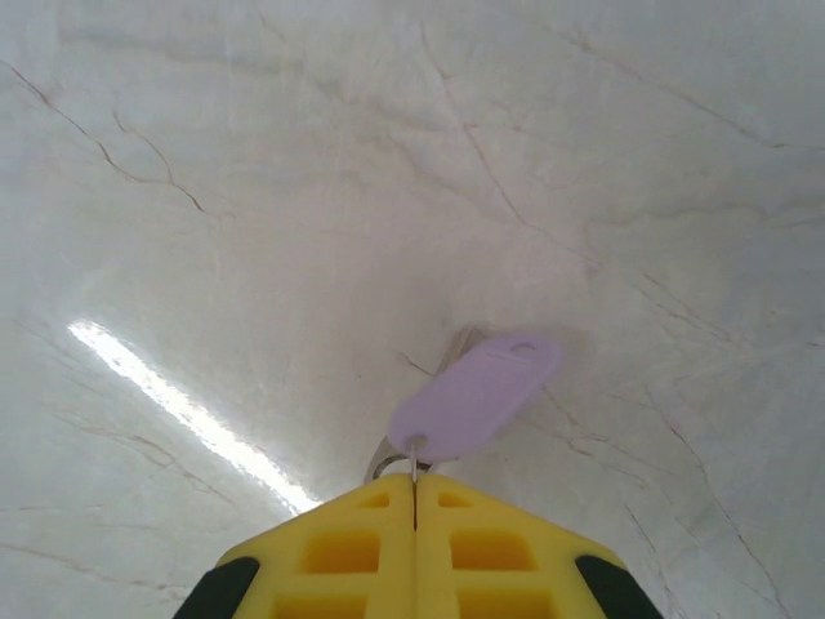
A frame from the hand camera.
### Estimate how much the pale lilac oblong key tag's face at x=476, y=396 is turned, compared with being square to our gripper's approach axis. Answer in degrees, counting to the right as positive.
2

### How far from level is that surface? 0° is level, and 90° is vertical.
10 degrees

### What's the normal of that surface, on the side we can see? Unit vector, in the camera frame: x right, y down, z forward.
x=0.03, y=-0.14, z=-0.99

